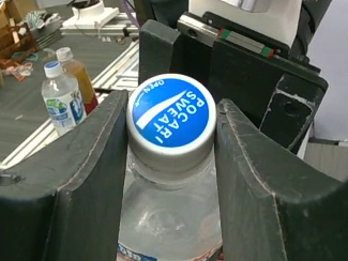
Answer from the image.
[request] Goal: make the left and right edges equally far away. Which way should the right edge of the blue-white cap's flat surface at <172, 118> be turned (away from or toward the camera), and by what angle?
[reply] Turn it away from the camera by 1°.
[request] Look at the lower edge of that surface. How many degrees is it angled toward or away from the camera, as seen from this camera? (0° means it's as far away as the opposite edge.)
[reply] Toward by 20°.
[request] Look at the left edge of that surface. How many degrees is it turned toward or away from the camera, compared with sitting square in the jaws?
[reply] 0°.
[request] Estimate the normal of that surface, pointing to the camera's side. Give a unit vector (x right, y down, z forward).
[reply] [-0.01, -0.32, -0.95]
